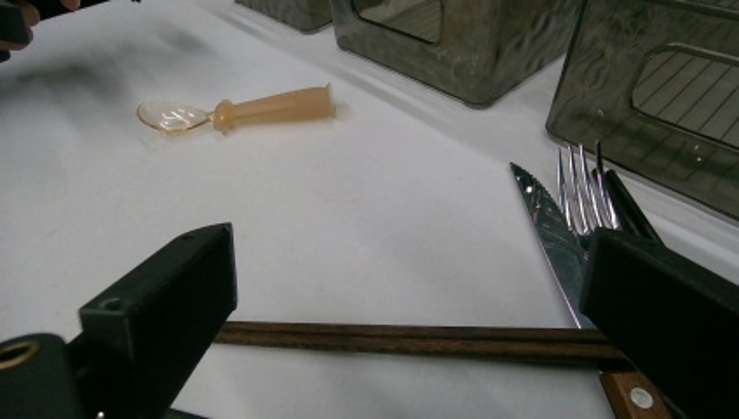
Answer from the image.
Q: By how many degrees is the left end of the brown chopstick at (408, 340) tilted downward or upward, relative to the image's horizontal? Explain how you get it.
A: Ends: left (216, 331); right (623, 349)
Result: Up by 3°
